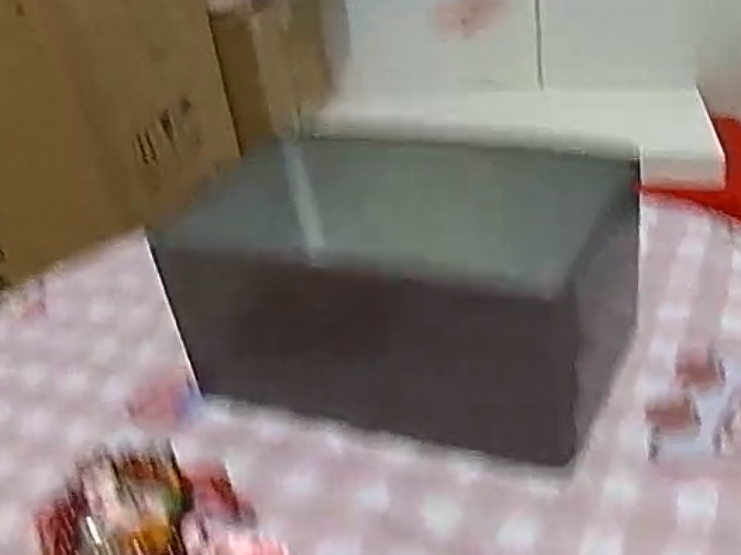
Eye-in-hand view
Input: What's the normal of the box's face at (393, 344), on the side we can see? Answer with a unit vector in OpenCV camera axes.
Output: (-0.44, 0.52, -0.73)
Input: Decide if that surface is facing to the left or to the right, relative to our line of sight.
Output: to the left
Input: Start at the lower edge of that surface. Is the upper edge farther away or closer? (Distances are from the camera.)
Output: closer
